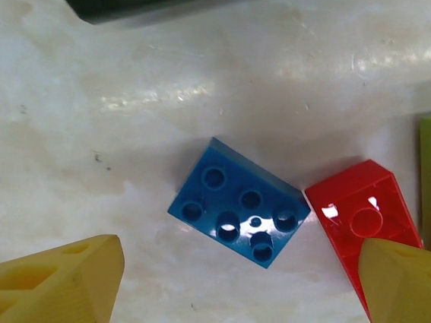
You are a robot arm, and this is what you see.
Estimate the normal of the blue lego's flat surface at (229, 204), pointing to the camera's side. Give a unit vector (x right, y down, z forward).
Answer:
[-0.09, 0.24, -0.97]
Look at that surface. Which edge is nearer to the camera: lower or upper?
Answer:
The upper edge
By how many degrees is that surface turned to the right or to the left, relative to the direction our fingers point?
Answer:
1° to the left
